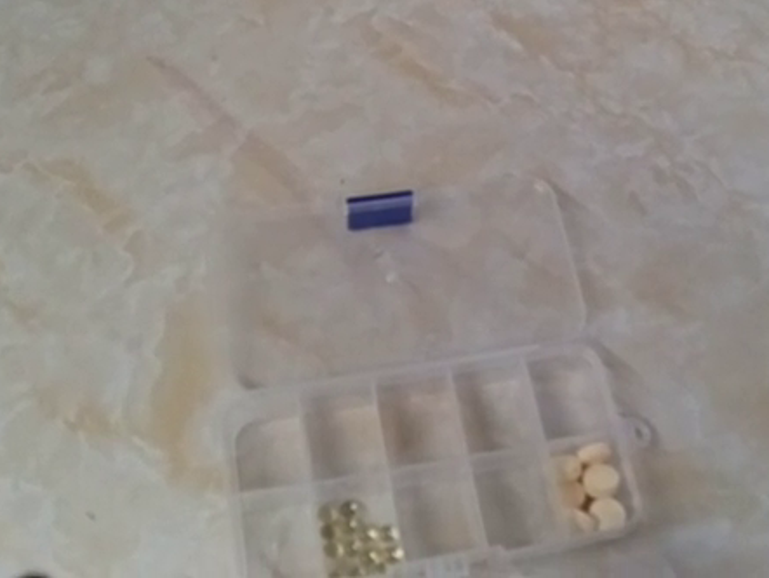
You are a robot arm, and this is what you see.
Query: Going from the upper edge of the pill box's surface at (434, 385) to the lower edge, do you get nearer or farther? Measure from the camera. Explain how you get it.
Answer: Normal (right, down, forward): (-0.03, -0.47, -0.88)
Result: nearer
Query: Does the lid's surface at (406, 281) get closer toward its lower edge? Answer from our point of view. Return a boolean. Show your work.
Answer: Normal (right, down, forward): (-0.03, -0.47, -0.88)
Result: true
